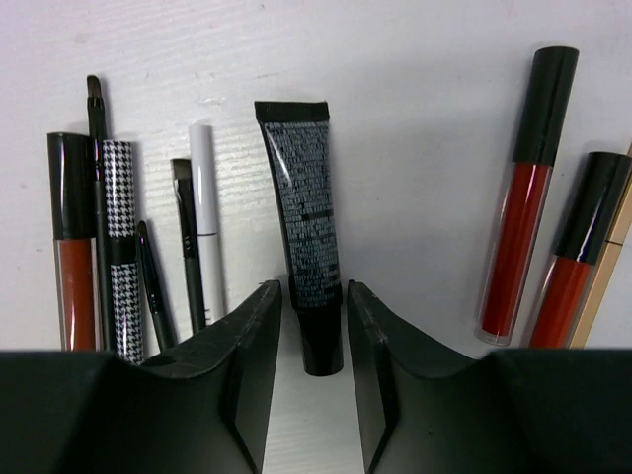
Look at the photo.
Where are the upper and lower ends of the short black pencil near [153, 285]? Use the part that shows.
[138, 221] and [168, 350]
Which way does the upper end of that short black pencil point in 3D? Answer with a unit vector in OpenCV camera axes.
(-0.16, -0.98, -0.15)
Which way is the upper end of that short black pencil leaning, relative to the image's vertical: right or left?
Left
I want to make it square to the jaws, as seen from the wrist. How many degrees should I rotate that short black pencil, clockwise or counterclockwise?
Turn it 11 degrees clockwise
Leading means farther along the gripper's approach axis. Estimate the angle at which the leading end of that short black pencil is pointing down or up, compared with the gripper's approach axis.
50 degrees up
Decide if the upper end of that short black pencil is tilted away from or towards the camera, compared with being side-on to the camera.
Towards the camera
